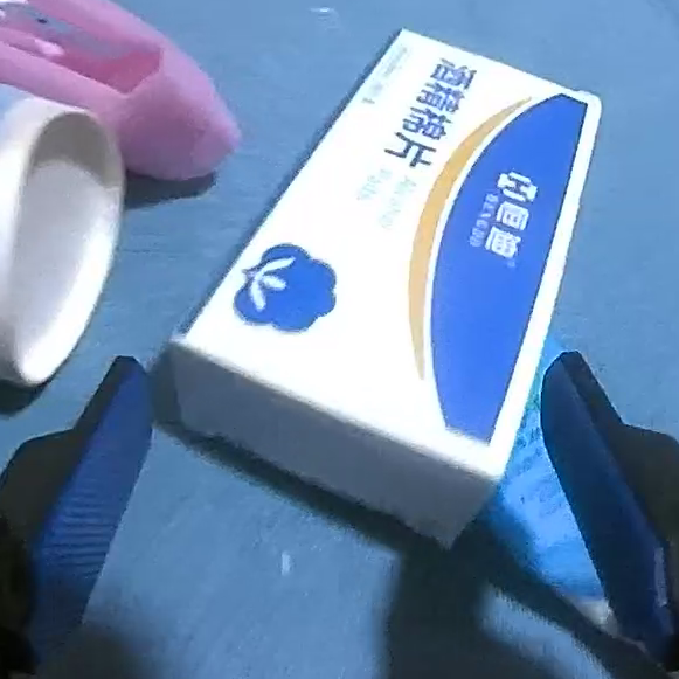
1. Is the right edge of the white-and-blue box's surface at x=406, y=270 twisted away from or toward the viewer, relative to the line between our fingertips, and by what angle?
away from the viewer by 6°
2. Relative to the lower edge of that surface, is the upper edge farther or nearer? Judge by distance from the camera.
farther
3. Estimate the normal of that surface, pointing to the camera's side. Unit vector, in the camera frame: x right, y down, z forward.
(0.12, -0.53, -0.84)
